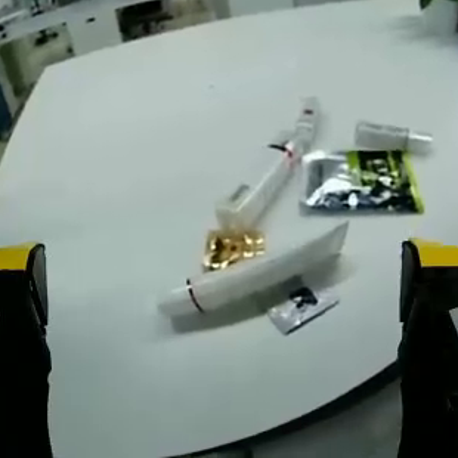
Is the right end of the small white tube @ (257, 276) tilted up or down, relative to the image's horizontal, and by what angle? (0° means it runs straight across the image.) up by 21°
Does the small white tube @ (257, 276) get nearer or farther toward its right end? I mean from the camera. farther
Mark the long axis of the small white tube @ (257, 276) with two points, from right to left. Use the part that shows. (351, 233) and (159, 307)
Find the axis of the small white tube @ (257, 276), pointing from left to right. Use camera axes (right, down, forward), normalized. (0.94, -0.33, 0.11)
